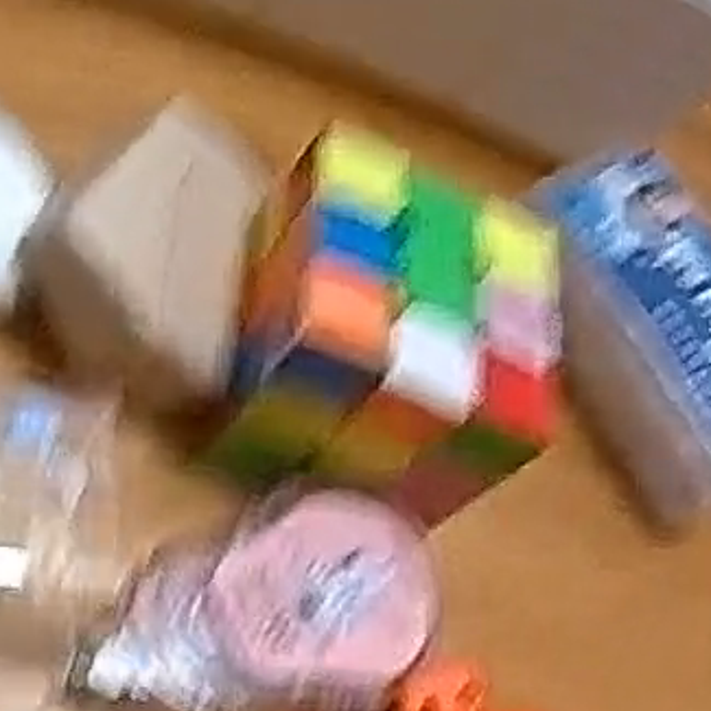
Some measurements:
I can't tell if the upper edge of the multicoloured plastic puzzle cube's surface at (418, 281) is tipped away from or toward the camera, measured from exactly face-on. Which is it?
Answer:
Away.
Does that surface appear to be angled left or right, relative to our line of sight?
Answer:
Right.
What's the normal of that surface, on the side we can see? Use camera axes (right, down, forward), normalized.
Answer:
[0.52, -0.42, -0.74]
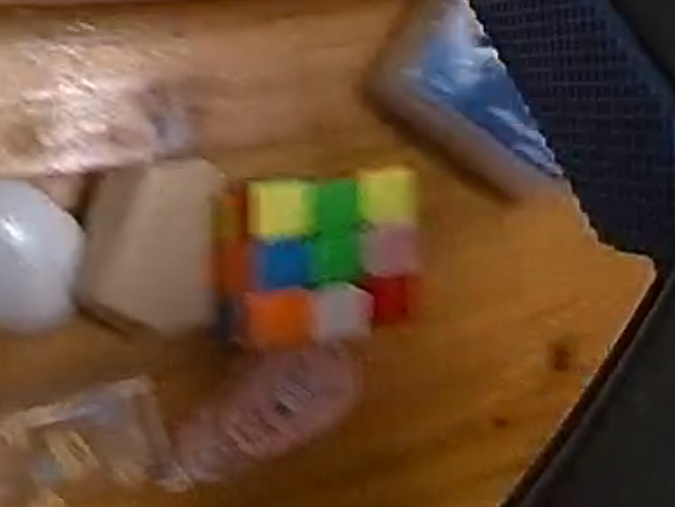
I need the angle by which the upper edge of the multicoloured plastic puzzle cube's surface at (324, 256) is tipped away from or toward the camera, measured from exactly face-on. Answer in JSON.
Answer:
{"direction": "toward", "degrees": 4}
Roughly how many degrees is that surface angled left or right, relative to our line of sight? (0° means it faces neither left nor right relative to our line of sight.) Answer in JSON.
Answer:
{"direction": "right", "degrees": 26}
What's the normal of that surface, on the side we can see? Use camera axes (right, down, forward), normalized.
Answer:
[0.44, 0.06, -0.90]
